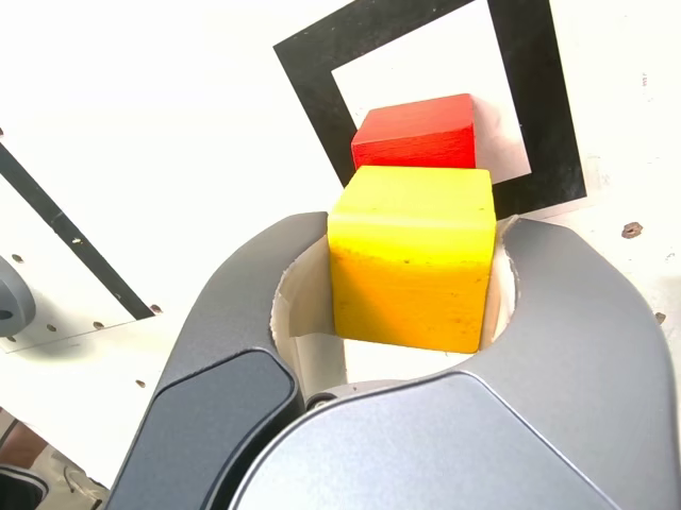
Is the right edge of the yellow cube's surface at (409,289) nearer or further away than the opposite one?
Nearer.

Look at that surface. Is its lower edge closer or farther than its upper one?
Farther.

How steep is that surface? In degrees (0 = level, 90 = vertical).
8°.

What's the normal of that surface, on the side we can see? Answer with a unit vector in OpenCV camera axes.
[-0.26, 0.46, -0.85]

